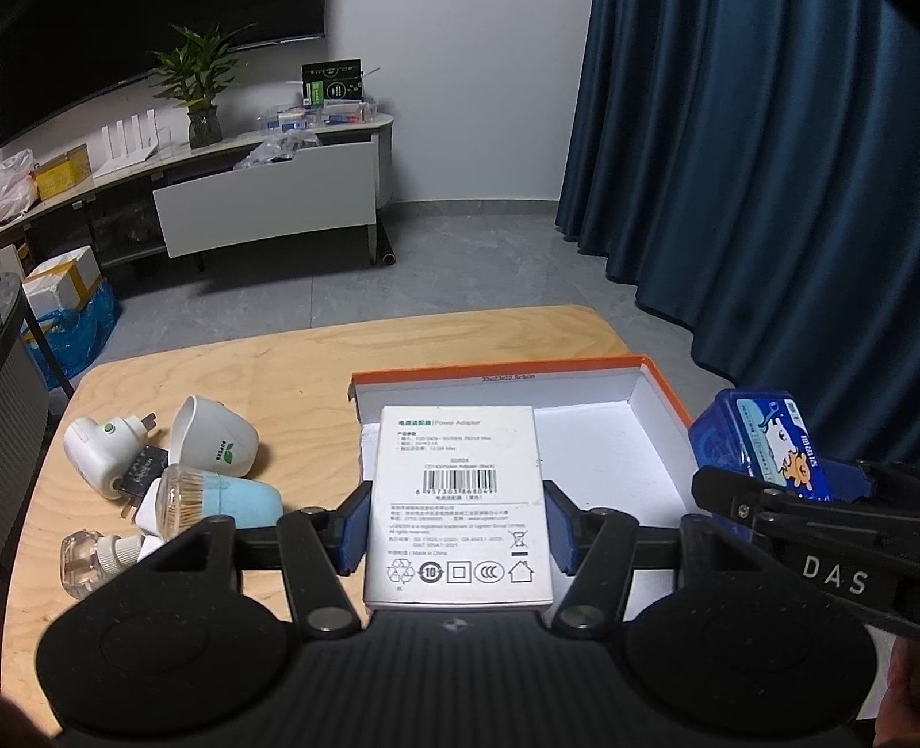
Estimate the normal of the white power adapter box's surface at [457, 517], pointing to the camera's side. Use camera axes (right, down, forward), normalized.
(-0.01, -0.68, -0.74)
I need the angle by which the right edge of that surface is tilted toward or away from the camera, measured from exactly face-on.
Toward by 1 degree.
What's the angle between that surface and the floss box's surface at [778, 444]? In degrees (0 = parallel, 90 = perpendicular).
11 degrees.
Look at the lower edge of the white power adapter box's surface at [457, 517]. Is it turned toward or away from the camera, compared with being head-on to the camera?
Toward.
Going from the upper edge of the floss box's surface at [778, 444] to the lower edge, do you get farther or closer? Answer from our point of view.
Closer.
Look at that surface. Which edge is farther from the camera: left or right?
Right.
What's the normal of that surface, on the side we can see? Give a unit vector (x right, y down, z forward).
(0.14, -0.58, -0.80)
